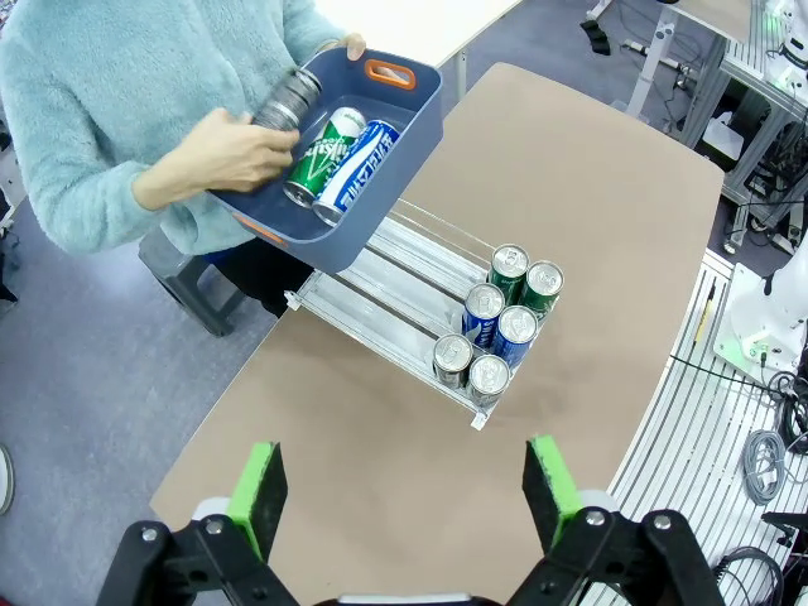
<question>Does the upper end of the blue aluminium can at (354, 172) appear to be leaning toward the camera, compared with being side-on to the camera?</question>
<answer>no</answer>
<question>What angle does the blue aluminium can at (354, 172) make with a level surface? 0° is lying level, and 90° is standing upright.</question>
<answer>3 deg</answer>
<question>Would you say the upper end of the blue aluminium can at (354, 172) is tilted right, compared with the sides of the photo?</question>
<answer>yes</answer>
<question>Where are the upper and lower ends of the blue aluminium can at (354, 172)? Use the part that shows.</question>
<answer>(388, 123) and (322, 220)</answer>
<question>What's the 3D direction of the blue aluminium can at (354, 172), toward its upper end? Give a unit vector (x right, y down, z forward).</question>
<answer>x=0.46, y=-0.85, z=0.26</answer>
